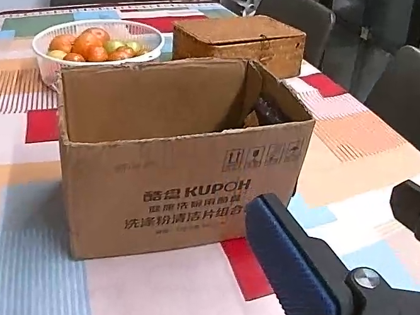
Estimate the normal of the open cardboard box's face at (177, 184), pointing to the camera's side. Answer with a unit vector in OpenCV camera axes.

x=0.32, y=0.62, z=-0.72

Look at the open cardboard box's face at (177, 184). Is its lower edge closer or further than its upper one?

Further

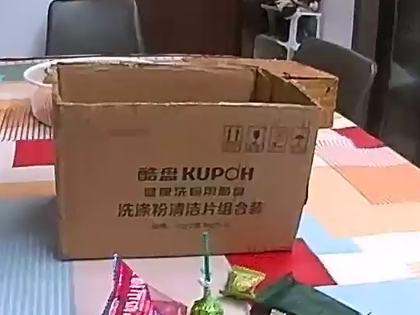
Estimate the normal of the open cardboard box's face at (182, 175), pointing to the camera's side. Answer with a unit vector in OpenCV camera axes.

x=0.26, y=0.42, z=-0.87

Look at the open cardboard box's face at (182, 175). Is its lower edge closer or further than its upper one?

Further

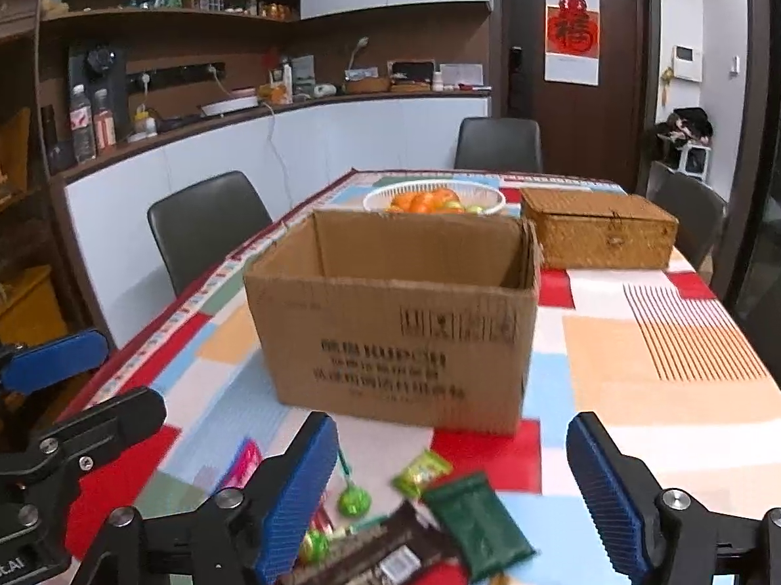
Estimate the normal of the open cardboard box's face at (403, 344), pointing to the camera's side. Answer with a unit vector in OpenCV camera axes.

x=-0.28, y=0.52, z=-0.80

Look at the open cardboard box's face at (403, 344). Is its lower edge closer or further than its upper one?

Further

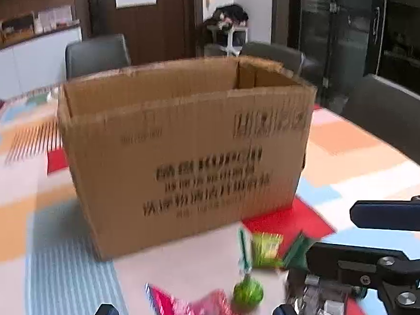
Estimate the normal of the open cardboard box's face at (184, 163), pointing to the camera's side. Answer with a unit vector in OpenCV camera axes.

x=0.40, y=0.47, z=-0.78

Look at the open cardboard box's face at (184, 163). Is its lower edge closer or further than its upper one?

Further

